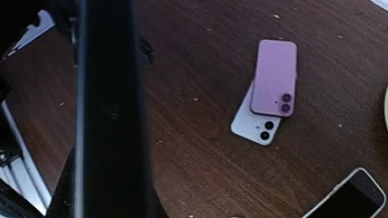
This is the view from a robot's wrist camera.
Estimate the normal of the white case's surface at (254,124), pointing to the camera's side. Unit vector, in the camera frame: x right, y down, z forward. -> (-0.09, -0.42, -0.90)
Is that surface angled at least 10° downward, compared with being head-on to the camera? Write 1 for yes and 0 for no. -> 0
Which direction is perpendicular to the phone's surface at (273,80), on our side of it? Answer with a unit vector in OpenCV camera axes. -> (-0.08, -0.43, -0.90)
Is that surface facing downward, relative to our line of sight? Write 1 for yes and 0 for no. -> 0
